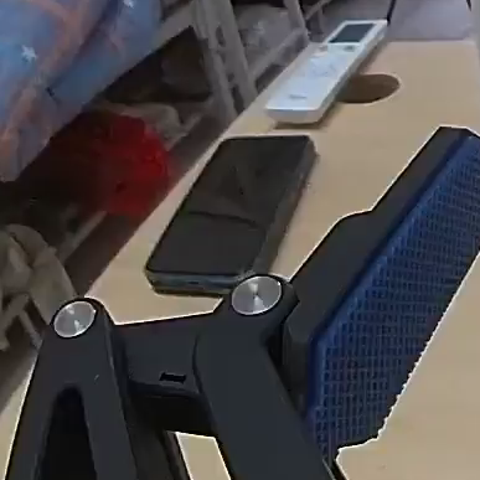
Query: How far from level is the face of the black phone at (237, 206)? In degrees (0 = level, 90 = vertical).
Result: 1°
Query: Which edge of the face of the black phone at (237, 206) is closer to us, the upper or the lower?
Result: lower
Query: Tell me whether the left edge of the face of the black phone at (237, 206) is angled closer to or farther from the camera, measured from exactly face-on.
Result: farther
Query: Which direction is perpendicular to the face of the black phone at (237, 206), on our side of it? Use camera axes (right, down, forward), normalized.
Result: (-0.30, -0.80, -0.51)
